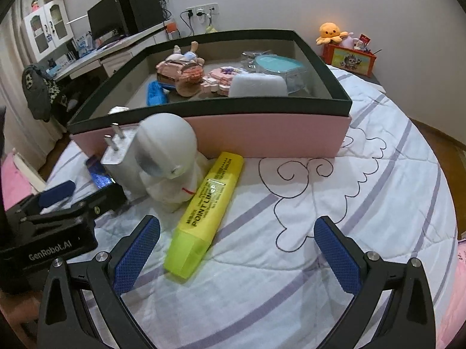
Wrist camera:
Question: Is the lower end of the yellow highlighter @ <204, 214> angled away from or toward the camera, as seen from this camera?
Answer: toward the camera

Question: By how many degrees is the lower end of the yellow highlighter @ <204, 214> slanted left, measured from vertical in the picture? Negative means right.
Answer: 26

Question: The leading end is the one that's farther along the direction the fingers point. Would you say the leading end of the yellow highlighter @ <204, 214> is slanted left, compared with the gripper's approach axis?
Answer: nope

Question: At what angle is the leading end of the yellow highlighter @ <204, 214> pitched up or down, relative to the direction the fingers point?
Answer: 39° up

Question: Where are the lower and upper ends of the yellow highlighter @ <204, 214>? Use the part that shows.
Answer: <175, 274> and <234, 153>

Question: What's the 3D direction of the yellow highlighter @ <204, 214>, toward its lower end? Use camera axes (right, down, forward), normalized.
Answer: [-0.36, 0.78, -0.51]

